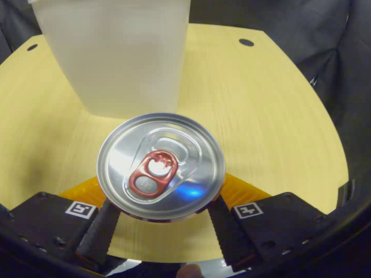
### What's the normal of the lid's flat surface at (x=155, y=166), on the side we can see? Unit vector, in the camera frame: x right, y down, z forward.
[0.07, -0.24, -0.97]

